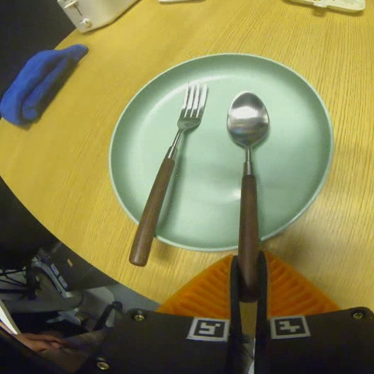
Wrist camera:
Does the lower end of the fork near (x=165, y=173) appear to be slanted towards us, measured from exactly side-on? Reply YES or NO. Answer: YES
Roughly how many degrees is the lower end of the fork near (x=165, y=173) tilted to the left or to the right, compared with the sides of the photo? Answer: 21° to the left.
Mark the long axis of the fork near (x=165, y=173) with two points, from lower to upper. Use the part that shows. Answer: (x=135, y=265) and (x=205, y=84)
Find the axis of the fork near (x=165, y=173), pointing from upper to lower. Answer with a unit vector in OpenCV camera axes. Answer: [-0.25, 0.89, -0.38]
